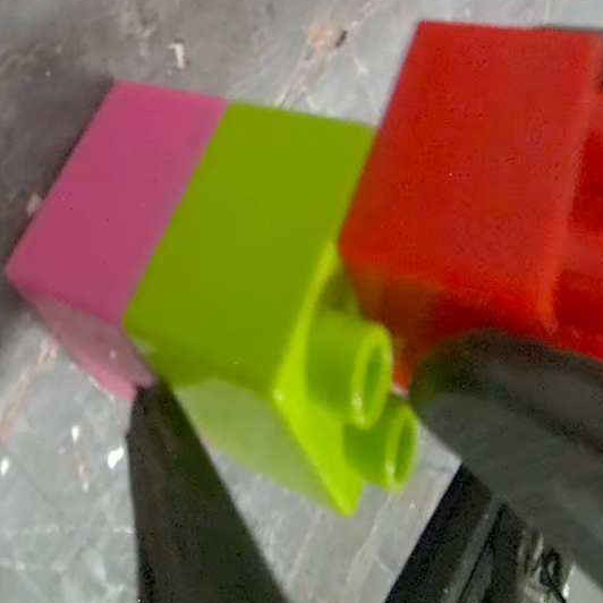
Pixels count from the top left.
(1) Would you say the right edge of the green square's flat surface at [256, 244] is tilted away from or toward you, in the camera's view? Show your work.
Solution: Normal (right, down, forward): (-0.24, -0.37, -0.90)
Result: Toward.
